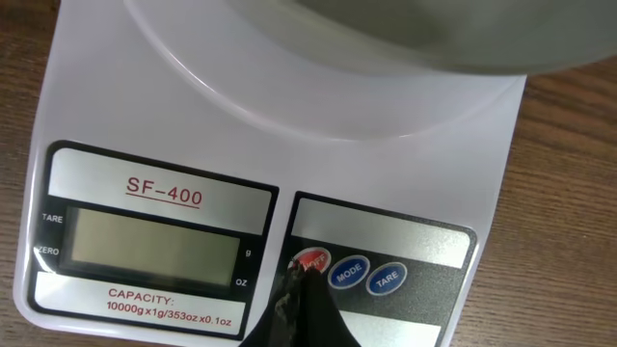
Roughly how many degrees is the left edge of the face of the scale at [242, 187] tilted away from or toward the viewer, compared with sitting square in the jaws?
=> toward by 7°
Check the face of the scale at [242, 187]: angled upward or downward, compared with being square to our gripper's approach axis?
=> up
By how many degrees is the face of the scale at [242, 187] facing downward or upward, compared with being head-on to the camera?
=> down by 11°
